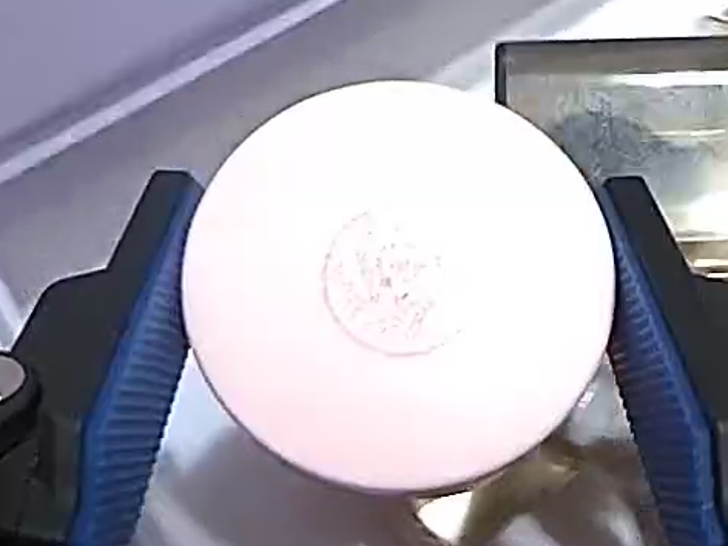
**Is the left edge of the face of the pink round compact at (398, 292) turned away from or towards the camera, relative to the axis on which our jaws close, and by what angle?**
1 deg away.

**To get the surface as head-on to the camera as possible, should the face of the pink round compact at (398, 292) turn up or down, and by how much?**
Turn it 16 deg down.

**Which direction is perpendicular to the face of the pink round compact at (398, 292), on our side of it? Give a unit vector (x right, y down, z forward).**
(-0.02, -0.30, -0.96)

